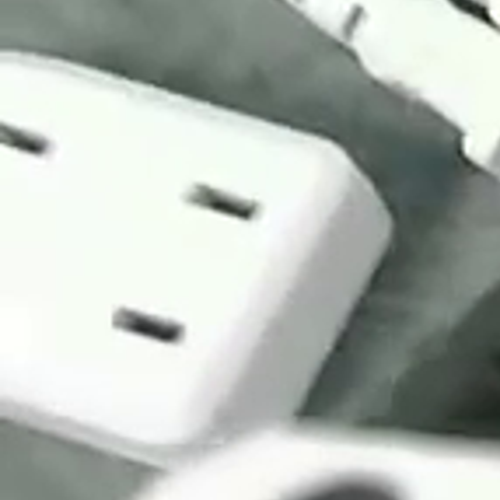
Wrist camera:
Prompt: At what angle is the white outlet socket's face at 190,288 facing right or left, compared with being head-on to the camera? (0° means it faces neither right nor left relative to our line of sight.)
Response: Left by 19 degrees.

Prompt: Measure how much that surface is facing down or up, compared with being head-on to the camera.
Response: Up by 12 degrees.

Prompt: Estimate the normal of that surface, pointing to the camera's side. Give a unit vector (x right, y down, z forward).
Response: (-0.30, -0.21, -0.93)

